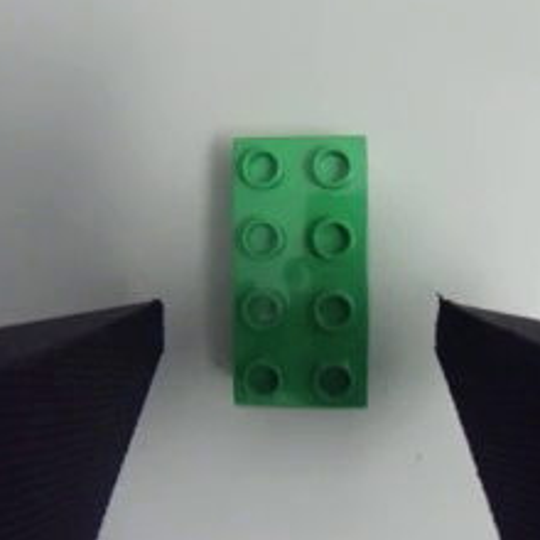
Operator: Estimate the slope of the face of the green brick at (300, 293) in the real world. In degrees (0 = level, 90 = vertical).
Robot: 1°
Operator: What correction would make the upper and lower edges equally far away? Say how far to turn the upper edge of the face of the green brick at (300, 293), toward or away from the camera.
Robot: Turn it away from the camera by 5°
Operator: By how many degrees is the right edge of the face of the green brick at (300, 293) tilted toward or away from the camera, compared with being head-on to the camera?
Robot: Toward the camera by 6°
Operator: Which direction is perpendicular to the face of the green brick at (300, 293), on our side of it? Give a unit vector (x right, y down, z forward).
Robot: (-0.17, 0.04, -0.99)
